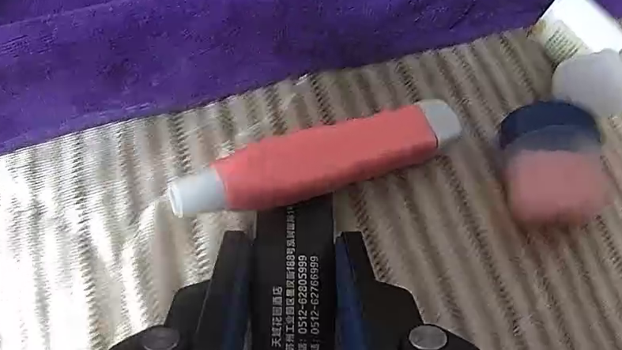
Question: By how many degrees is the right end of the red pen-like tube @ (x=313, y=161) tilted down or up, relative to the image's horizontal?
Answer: 17° up

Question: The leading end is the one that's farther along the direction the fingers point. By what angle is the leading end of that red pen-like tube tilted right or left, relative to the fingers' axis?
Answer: 65° right

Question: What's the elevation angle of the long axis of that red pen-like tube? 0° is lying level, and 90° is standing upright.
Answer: 9°

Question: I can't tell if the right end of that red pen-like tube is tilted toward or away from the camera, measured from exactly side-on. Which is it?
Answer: away from the camera

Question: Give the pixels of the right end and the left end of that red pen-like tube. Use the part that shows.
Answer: (x=458, y=117) and (x=168, y=203)

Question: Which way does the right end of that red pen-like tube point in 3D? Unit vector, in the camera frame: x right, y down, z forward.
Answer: [0.88, -0.27, 0.40]

